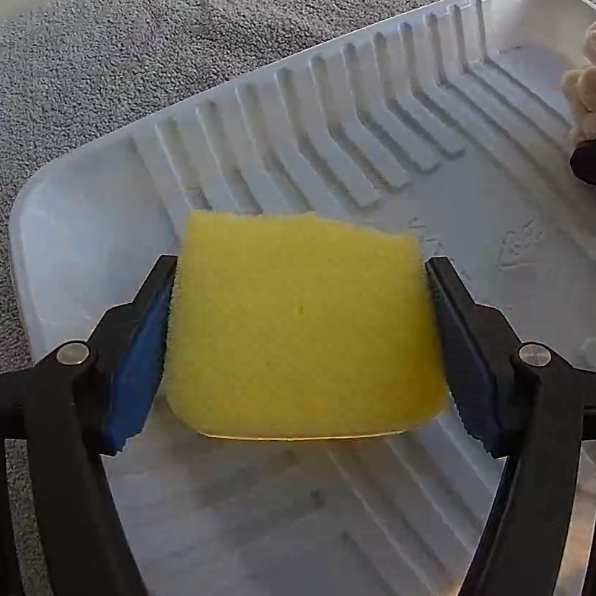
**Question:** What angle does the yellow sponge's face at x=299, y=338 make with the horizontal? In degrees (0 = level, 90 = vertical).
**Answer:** 4°

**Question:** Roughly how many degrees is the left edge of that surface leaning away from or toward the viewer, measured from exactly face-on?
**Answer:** 0°

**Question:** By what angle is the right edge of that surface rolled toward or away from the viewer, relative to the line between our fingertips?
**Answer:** Toward by 1°

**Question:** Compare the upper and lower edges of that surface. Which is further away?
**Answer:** Upper

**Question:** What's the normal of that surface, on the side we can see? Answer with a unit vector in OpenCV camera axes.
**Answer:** x=-0.01, y=-0.37, z=-0.93

